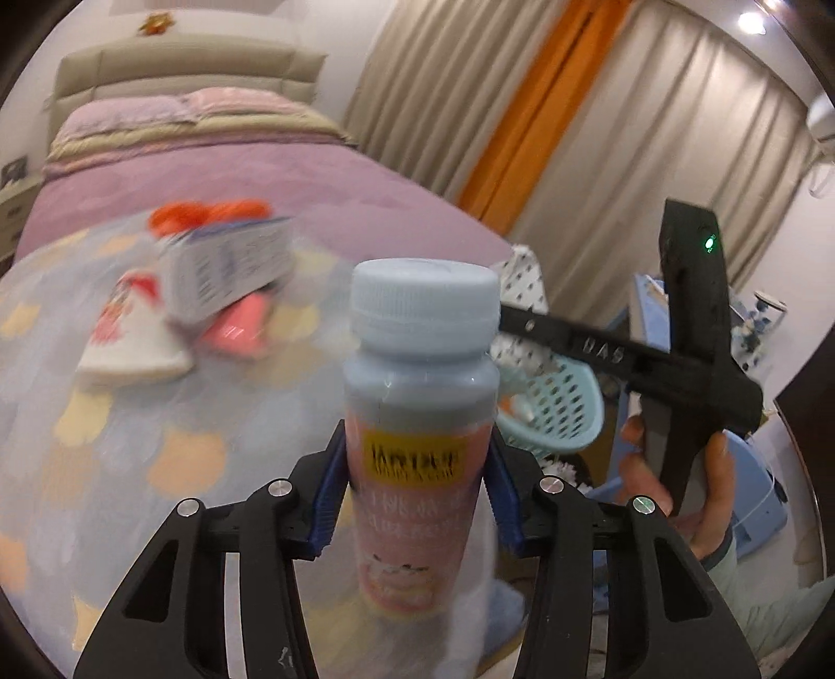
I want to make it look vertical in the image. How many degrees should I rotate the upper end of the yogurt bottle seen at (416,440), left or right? turn it 4 degrees left
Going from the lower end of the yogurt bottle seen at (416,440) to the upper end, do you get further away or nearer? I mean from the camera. nearer
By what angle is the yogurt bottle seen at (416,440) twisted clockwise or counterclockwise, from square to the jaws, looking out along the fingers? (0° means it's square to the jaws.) 3 degrees clockwise
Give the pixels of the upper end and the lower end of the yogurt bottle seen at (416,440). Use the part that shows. (427,259) and (404,617)
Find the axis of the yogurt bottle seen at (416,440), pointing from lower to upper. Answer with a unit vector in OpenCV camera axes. [0.05, -0.97, -0.26]
